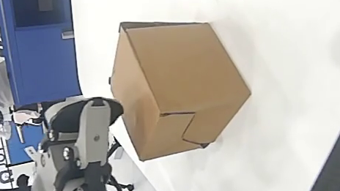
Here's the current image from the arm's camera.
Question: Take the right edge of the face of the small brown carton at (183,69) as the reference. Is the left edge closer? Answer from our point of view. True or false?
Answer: True.

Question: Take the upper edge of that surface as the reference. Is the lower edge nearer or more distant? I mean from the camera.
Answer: Nearer.

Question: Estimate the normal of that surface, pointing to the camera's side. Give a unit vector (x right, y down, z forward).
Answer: (0.31, -0.50, -0.81)

